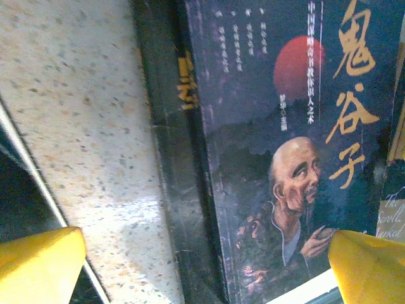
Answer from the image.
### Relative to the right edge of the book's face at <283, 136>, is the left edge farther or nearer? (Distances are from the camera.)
Nearer.

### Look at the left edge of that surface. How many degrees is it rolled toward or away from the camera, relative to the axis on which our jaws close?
24 degrees toward.

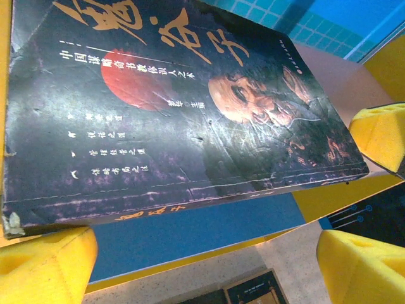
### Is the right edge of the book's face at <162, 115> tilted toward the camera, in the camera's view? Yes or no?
No.

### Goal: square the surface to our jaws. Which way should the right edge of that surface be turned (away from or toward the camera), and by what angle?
Turn it 29 degrees toward the camera.

